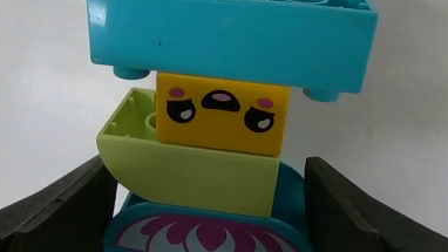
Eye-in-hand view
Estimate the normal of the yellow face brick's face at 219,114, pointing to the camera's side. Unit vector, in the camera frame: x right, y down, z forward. x=-0.11, y=0.45, z=-0.89
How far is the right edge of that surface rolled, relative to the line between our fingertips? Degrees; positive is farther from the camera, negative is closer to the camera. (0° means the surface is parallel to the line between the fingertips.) -6
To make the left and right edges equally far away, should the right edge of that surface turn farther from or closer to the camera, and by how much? turn it farther from the camera by 8°
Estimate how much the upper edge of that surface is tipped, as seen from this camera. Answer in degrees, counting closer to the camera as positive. 26
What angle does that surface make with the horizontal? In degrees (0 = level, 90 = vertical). 3°
